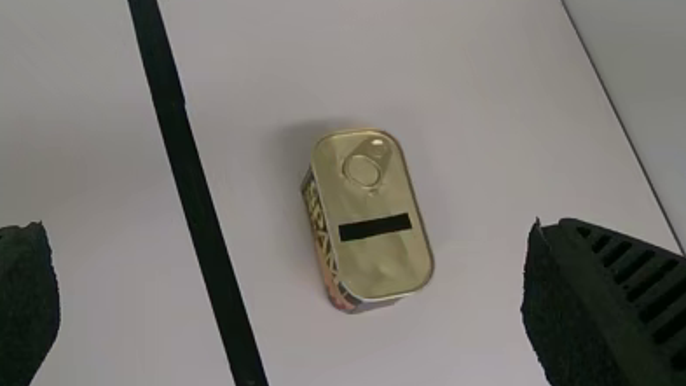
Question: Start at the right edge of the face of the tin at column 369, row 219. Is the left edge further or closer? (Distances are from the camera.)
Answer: Closer

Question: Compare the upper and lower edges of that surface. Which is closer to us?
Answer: The lower edge

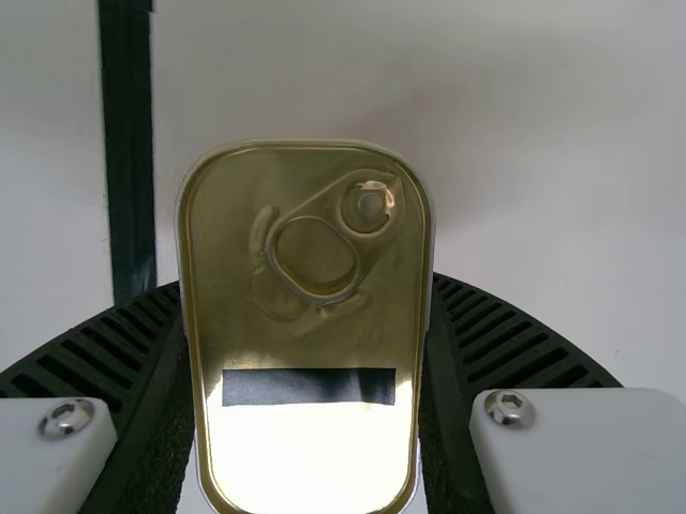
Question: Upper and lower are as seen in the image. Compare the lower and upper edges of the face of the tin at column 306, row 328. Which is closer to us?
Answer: The upper edge

